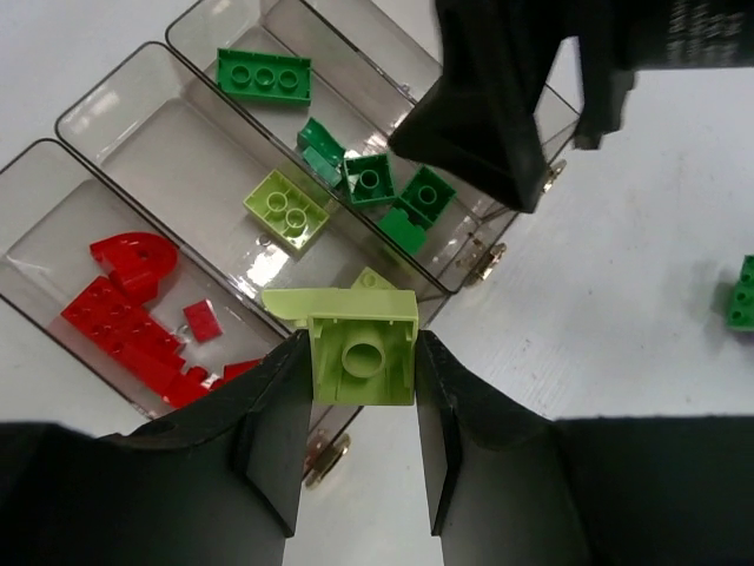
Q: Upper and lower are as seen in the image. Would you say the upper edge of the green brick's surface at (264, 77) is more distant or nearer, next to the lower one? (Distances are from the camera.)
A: more distant
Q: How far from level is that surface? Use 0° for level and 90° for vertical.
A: 1 degree
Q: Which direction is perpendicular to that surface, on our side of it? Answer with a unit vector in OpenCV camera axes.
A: [0.21, -0.09, -0.97]
